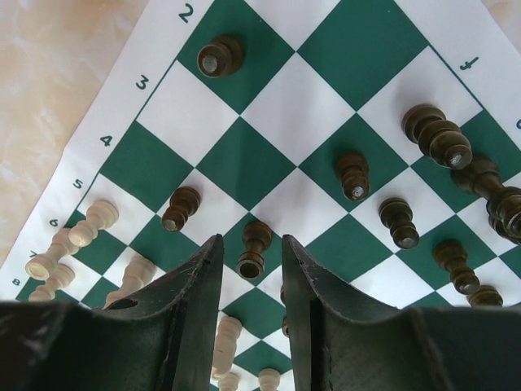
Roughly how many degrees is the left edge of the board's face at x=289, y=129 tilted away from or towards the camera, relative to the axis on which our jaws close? 8° away from the camera
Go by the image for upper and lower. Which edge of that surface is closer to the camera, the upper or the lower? the upper edge
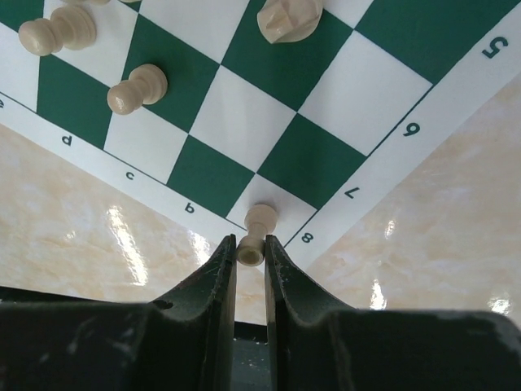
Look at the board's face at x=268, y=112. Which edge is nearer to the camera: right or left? the right edge
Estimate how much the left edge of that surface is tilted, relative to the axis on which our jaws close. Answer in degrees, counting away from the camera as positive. 12
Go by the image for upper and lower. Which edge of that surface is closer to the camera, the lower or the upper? the upper edge
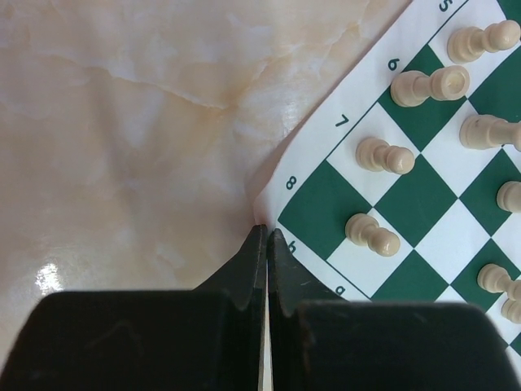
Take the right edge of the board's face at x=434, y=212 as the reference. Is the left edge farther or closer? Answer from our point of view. closer
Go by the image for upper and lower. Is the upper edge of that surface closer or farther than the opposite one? closer
